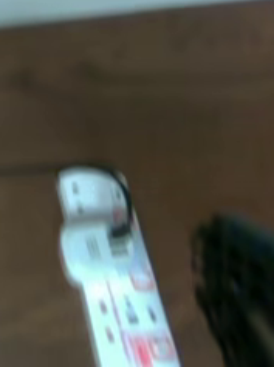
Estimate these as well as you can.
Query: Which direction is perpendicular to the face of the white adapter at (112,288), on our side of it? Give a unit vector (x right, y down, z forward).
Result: x=0.26, y=-0.32, z=-0.91
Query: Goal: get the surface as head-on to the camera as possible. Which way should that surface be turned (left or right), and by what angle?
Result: Turn it 13 degrees left.
